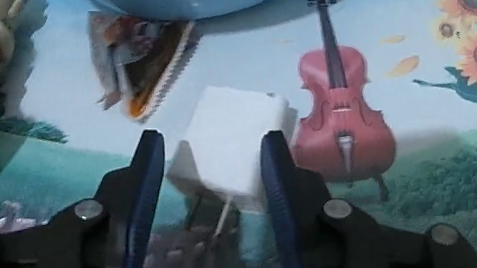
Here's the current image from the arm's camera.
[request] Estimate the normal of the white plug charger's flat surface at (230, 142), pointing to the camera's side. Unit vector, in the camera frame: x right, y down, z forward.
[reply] x=-0.19, y=-0.46, z=-0.87
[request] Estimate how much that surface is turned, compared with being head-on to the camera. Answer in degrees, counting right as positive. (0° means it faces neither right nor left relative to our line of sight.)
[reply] -13
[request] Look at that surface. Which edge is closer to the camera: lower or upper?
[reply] The lower edge.
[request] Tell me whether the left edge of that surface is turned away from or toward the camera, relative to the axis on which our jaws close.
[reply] Away from the camera.
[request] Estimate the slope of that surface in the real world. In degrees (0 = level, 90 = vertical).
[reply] 2°.
